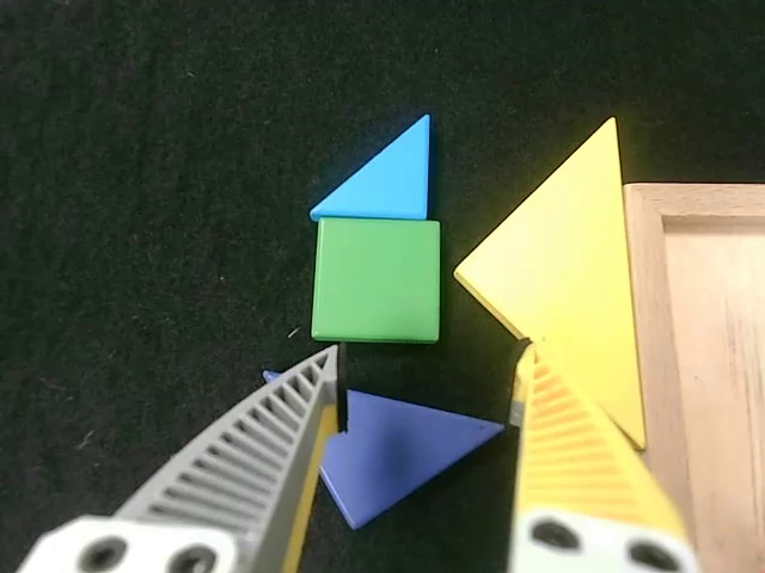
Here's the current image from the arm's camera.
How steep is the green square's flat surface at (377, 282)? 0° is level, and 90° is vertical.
2 degrees.
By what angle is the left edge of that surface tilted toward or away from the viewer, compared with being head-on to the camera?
0 degrees.
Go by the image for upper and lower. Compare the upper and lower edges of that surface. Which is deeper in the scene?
Upper.
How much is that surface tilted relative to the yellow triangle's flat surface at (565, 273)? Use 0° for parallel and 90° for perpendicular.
2 degrees.
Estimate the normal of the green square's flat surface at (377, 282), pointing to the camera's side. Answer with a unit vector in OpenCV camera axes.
x=0.00, y=-0.20, z=-0.98
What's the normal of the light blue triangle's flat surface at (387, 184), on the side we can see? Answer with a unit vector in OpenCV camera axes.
x=-0.05, y=-0.31, z=-0.95
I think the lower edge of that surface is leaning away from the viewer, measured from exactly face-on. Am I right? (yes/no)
No.
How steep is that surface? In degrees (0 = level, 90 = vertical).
6 degrees.
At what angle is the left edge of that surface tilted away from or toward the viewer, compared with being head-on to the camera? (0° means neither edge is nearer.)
3 degrees away.
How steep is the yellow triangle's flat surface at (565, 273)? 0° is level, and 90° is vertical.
2 degrees.
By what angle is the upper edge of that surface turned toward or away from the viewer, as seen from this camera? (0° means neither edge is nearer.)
14 degrees away.
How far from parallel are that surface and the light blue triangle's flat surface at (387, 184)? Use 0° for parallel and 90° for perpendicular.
7 degrees.
